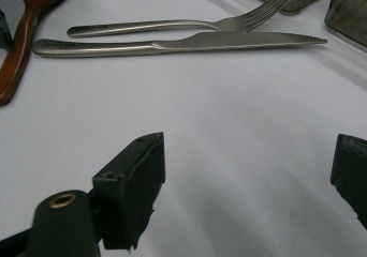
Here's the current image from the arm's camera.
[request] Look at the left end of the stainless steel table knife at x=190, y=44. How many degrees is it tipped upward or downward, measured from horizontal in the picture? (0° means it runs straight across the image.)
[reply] Down by 3°.
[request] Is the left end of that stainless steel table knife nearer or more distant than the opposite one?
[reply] More distant.
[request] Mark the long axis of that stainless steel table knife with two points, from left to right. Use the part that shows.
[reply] x=33, y=53 and x=327, y=37
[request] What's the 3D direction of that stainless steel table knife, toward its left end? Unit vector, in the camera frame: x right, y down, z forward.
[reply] [-0.96, 0.02, 0.26]
